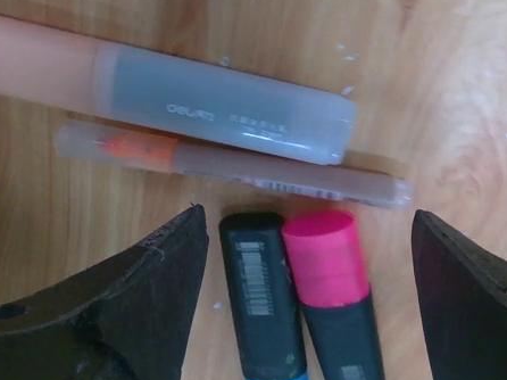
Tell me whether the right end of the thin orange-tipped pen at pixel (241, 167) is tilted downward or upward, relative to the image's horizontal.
Downward

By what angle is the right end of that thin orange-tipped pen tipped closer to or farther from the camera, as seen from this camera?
8 deg closer to the camera

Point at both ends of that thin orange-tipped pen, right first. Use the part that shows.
(411, 194) and (55, 137)

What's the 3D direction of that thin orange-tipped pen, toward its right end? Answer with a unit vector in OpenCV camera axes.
[0.98, 0.16, -0.09]

